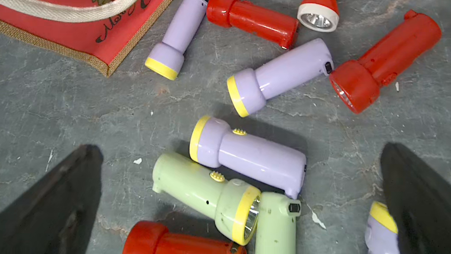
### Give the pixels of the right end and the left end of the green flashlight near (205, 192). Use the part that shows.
(256, 224) and (156, 161)

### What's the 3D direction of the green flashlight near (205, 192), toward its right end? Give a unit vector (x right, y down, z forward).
x=0.81, y=0.32, z=-0.48

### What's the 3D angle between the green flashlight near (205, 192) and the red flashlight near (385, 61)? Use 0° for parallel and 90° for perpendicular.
57 deg.

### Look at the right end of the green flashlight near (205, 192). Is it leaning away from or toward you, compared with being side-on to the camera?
Toward me.

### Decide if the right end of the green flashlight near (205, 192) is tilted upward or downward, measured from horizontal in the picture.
Downward.

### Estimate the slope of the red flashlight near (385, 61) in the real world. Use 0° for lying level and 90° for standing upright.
6 deg.

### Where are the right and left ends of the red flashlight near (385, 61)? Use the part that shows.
(433, 20) and (342, 99)

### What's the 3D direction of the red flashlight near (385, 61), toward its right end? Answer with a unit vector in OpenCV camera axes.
x=0.81, y=-0.57, z=-0.14

